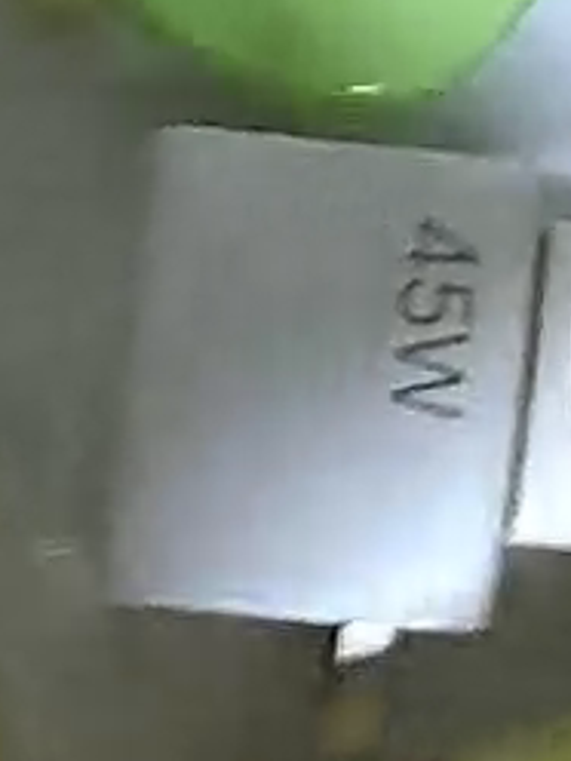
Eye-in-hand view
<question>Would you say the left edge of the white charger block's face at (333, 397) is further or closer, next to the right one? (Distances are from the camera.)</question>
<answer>Closer.</answer>
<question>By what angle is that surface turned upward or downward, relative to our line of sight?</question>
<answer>0°.</answer>
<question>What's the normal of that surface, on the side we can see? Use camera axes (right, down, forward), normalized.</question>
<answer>(0.12, 0.00, -0.99)</answer>
